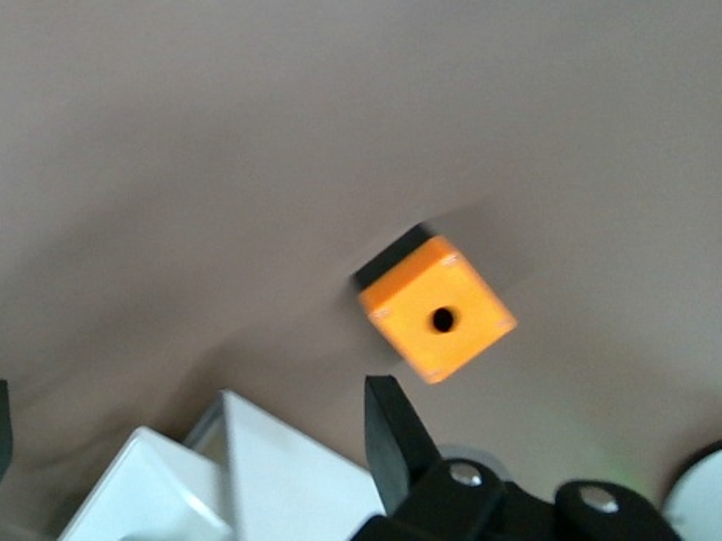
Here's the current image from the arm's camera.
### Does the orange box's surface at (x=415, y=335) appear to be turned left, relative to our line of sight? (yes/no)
no

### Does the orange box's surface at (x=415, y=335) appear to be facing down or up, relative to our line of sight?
down

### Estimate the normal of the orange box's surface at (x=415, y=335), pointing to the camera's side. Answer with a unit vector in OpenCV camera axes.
x=0.23, y=0.40, z=-0.89

